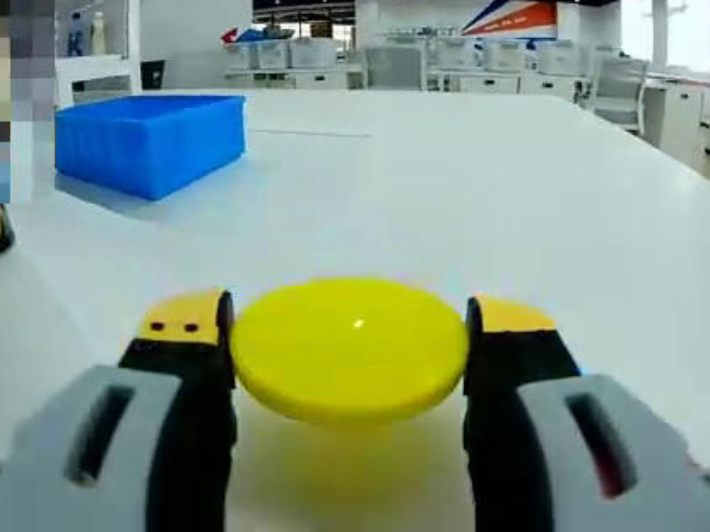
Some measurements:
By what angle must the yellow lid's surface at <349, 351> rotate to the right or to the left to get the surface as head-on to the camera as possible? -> Turn it 4° left
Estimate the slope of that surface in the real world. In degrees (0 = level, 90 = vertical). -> 5°
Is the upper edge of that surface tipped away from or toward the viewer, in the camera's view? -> Away
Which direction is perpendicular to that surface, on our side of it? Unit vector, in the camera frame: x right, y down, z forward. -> [0.06, -0.84, -0.54]
